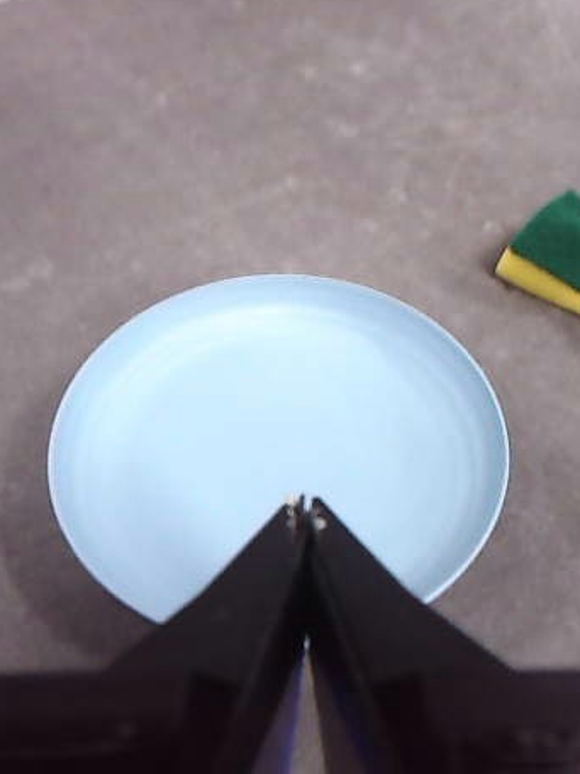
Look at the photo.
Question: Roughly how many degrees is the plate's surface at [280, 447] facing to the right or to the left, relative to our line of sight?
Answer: left by 1°

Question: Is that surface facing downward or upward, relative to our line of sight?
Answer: up

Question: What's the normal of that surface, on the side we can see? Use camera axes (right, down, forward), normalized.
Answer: x=0.00, y=-0.63, z=-0.78

